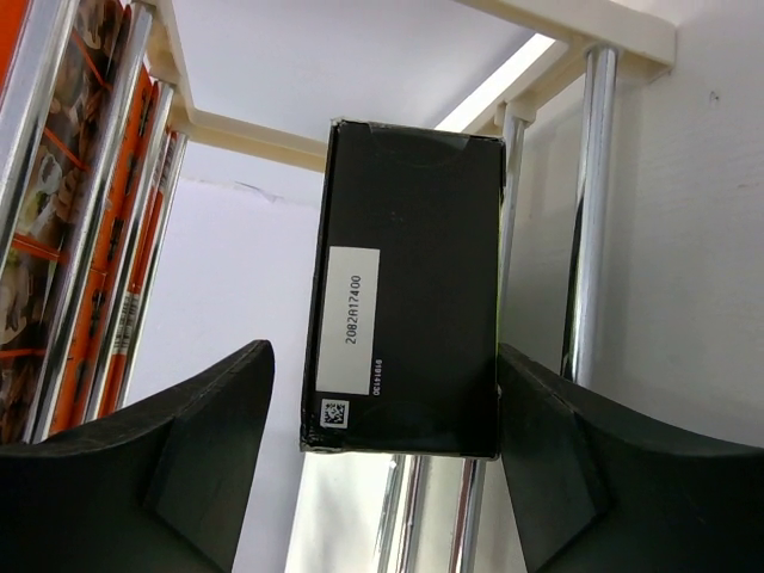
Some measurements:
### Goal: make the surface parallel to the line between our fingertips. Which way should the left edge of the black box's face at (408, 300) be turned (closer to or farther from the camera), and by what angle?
turn it 3 deg farther from the camera

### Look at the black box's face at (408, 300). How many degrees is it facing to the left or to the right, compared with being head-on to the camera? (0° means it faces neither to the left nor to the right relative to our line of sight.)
7 deg right

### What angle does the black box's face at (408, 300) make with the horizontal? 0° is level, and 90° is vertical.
77 deg

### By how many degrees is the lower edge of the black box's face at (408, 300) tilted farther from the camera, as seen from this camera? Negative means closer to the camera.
-9

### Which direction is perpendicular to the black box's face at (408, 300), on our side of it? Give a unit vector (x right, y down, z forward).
x=0.06, y=-0.19, z=-0.98

